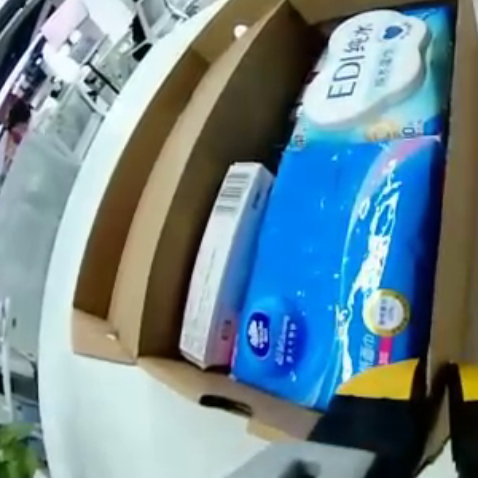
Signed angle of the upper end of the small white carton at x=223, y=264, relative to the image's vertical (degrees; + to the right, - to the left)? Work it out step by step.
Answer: Ends: upper x=254, y=162; lower x=205, y=369
Result: 13
